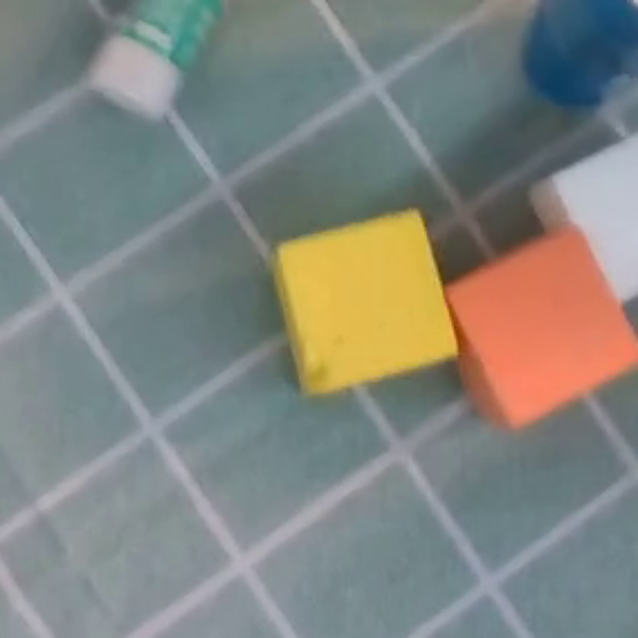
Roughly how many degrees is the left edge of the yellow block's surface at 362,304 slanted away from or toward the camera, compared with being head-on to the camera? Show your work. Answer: Normal (right, down, forward): [0.02, -0.06, -1.00]
Result: 3 deg toward
